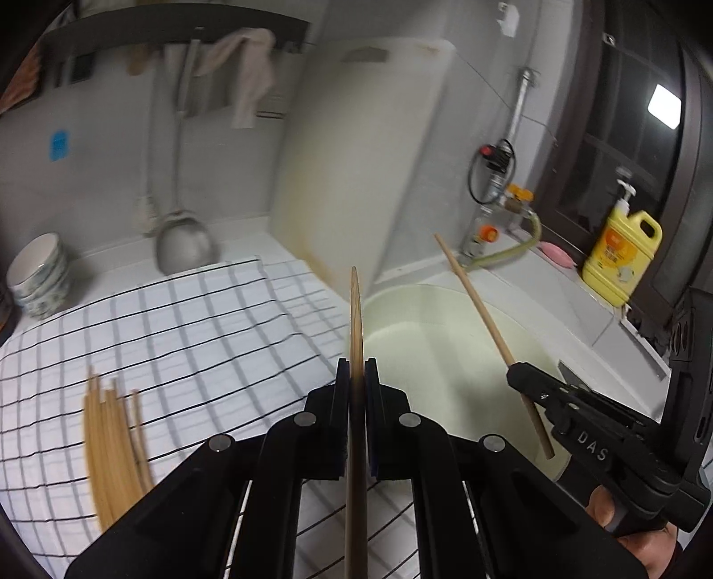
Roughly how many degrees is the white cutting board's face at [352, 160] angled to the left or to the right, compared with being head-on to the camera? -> 44° left
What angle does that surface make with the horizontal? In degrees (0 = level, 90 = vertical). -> 86°
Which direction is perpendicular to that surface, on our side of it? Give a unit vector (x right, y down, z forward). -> (-0.67, 0.23, -0.70)
